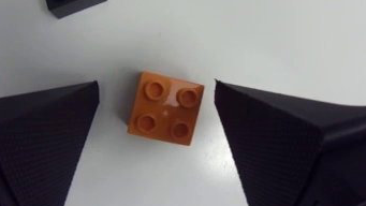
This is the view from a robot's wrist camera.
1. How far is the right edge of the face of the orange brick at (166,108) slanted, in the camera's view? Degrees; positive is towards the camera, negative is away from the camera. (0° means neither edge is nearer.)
-7
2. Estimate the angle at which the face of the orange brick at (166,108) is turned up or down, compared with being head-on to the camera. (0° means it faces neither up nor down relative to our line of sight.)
6° down
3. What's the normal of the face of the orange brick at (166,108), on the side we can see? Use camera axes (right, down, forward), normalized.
(0.18, 0.07, -0.98)
